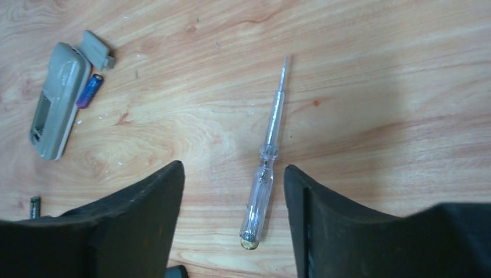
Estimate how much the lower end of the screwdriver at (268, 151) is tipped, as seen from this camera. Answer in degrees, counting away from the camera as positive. 7
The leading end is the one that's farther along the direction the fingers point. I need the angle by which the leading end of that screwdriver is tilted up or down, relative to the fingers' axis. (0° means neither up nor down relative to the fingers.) 44° up
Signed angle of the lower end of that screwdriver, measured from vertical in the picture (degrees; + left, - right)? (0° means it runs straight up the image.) 11
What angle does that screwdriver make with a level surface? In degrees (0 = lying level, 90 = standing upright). 5°
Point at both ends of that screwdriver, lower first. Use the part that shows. (248, 249) and (287, 56)
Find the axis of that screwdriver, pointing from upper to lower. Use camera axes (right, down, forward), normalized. (-0.19, 0.98, 0.07)
